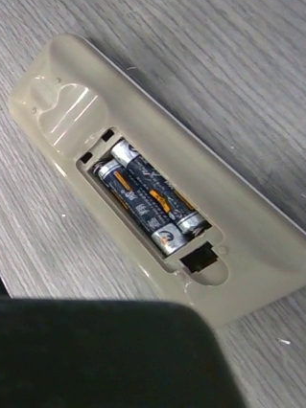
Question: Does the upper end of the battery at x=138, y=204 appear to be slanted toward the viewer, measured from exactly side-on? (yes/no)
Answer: No

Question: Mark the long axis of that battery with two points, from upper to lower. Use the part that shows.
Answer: x=102, y=162 and x=178, y=249

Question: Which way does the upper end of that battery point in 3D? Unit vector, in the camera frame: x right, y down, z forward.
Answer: [-0.60, -0.78, 0.18]

